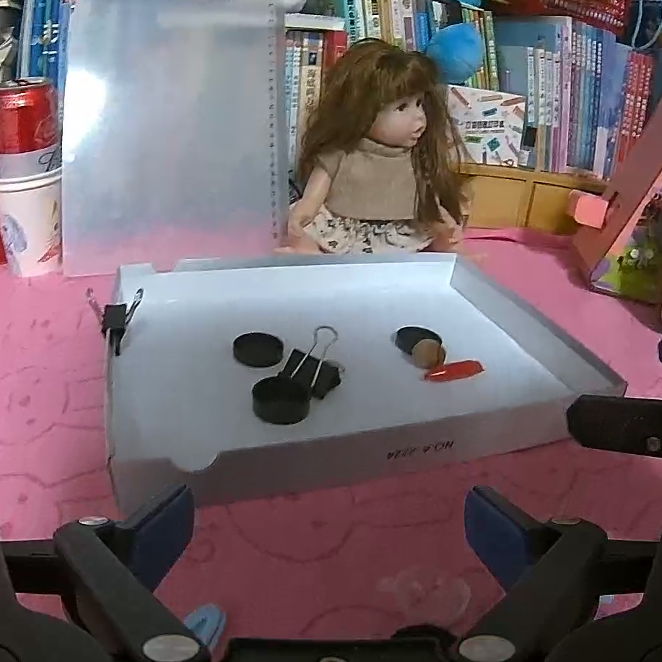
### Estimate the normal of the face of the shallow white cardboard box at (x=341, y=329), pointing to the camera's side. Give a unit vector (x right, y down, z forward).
(0.11, -0.87, -0.49)

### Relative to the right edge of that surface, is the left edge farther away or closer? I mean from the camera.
Closer.

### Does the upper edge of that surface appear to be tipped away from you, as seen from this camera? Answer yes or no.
Yes.

